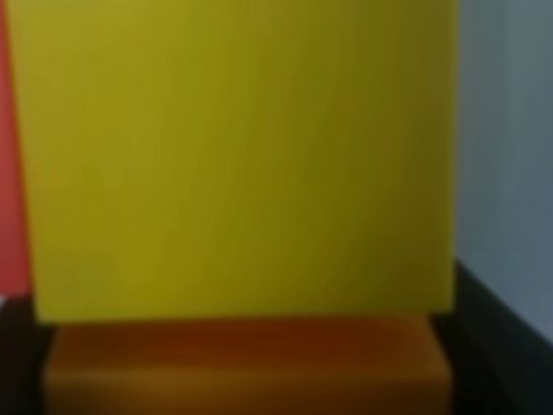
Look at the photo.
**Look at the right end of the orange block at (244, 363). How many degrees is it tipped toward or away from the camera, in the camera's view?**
1 deg away from the camera

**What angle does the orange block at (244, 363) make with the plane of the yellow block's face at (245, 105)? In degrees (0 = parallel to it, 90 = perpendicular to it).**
0 deg

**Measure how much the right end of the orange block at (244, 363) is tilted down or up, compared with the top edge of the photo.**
1 deg up

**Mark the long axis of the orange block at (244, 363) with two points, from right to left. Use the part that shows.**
(448, 359) and (44, 368)

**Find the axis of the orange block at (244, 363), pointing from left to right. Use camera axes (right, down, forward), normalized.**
x=1.00, y=-0.03, z=0.06

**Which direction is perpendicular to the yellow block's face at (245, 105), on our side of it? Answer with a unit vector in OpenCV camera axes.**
x=0.07, y=0.40, z=-0.91

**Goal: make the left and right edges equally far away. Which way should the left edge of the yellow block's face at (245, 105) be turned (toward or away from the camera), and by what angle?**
turn it 2 deg away from the camera

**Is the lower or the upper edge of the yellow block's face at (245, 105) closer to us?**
the upper edge

